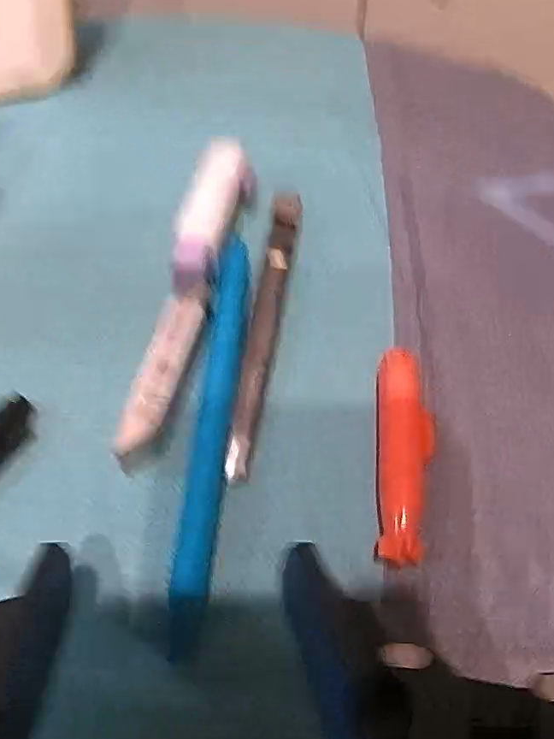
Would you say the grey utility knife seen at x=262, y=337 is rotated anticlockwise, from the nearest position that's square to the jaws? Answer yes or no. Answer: no
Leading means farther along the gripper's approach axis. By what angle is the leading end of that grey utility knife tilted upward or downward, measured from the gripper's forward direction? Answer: upward by 49°
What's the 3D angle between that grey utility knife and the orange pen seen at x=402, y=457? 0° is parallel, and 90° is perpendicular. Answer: 3°
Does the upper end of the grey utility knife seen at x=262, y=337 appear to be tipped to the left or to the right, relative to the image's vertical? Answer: to the right
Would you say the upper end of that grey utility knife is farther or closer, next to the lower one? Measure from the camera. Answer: farther
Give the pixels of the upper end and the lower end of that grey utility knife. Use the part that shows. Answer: x=289, y=194 and x=232, y=481
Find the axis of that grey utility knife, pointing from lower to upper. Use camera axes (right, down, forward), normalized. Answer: (0.15, -0.82, 0.55)
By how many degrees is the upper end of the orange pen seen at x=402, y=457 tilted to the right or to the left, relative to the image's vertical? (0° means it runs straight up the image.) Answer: to the right by 1°
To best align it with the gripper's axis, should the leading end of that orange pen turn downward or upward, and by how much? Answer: turn it downward by 49°
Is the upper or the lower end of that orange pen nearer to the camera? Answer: the lower end
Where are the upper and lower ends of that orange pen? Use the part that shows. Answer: x=400, y=346 and x=398, y=569
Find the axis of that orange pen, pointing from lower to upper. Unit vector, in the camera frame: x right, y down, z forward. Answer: (0.10, -0.84, 0.54)
